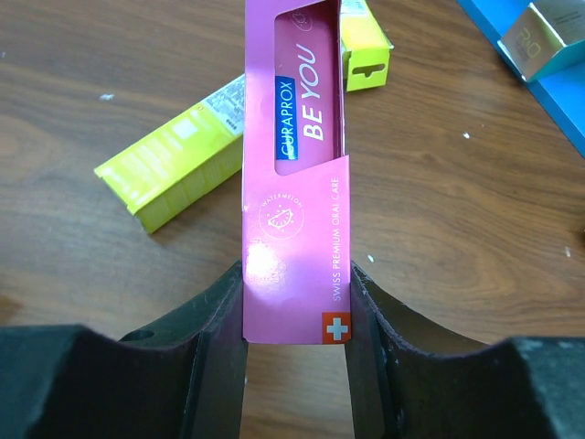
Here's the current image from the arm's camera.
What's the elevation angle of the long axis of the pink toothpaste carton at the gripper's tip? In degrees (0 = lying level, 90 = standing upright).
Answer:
7 degrees
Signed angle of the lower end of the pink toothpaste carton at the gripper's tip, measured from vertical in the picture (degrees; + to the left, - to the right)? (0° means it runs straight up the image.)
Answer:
-1
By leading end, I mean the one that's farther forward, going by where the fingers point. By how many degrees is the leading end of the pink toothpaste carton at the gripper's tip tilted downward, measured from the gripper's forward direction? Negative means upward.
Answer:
-28
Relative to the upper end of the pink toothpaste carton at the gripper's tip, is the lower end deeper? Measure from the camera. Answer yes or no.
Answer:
No
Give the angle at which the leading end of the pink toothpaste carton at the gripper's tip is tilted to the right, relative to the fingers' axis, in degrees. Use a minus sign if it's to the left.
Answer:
-1
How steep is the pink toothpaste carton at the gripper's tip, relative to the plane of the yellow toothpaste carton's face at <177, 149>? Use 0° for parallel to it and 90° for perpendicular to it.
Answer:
9 degrees
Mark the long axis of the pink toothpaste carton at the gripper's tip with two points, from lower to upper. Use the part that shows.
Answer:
<298, 343> and <294, 0>
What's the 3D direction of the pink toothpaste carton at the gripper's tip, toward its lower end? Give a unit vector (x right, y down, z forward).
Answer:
[0.01, 0.98, -0.21]
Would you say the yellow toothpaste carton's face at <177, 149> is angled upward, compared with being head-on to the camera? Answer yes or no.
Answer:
Yes
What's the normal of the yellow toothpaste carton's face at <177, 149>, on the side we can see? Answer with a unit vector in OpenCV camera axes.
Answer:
[0.11, -0.37, -0.92]
